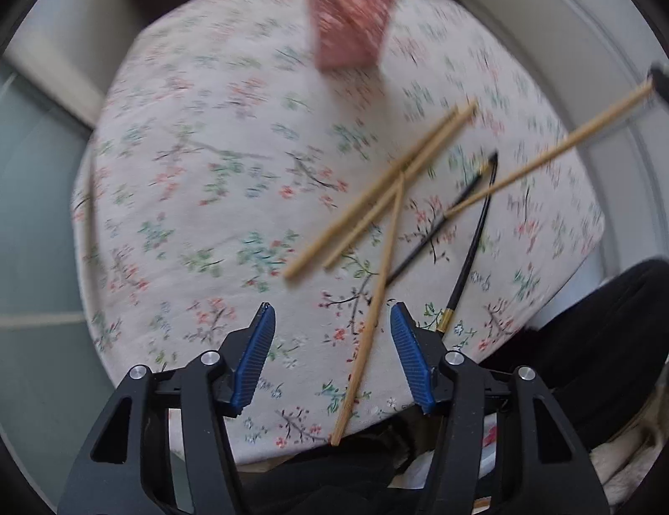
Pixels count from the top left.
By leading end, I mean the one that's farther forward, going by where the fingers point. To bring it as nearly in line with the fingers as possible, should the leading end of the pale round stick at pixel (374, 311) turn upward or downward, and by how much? turn it downward by 67°
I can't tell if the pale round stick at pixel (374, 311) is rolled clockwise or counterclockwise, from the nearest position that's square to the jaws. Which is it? clockwise
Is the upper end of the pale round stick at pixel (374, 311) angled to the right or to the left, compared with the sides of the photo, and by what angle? to the right by 14°
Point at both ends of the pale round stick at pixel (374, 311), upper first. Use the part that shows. (403, 172) and (334, 445)
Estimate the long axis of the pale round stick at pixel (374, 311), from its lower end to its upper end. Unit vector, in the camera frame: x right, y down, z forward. (0.24, -0.97, 0.09)
